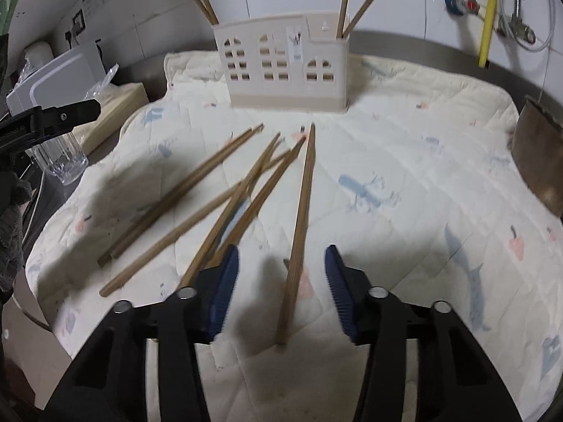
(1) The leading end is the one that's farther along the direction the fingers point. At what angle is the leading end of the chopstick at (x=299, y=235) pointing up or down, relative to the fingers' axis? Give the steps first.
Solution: Ends: upper (x=314, y=123); lower (x=281, y=344)
Axis, lower to upper (right, down, forward): (0.17, -0.77, 0.61)
Fingers: (-0.01, -0.33, 0.94)
Result: up by 33 degrees
